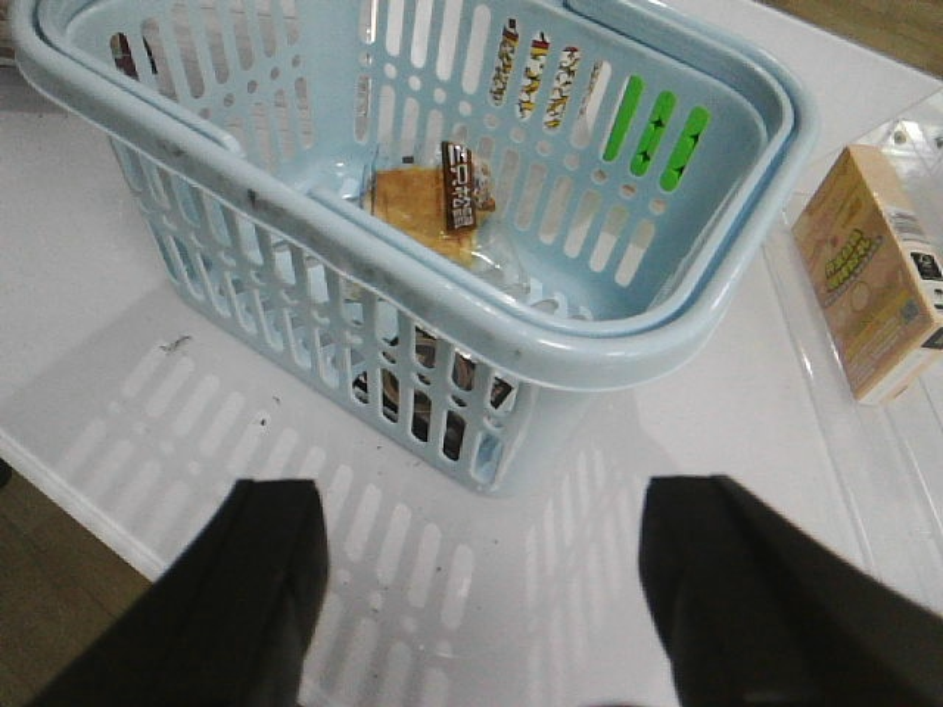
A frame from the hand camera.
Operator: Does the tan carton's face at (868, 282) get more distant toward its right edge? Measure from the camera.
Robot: no
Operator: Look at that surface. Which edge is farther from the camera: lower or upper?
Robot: the upper edge
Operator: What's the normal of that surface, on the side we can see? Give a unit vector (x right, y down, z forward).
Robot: x=-0.99, y=-0.09, z=-0.13
